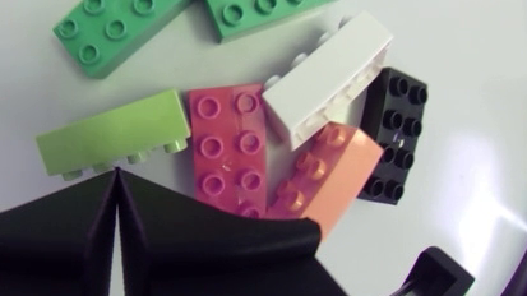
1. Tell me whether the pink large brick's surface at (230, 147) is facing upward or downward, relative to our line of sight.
downward
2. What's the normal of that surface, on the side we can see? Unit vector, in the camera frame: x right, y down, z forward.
x=0.20, y=0.18, z=-0.96
